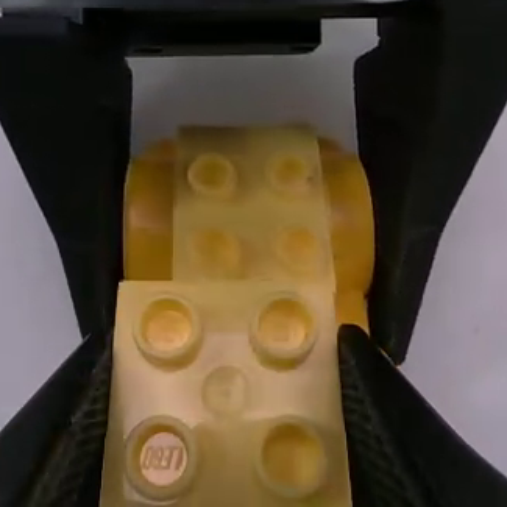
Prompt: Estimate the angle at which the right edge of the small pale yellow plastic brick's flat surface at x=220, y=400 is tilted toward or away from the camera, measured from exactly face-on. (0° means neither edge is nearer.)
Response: 2° away from the camera

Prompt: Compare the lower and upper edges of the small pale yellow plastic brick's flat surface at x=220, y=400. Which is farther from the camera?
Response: the upper edge

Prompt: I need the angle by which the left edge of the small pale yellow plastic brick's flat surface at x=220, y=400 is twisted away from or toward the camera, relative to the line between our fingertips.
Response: 3° toward the camera

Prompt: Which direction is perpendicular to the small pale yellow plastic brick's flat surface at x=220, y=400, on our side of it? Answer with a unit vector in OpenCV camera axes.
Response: [0.08, -0.37, -0.92]

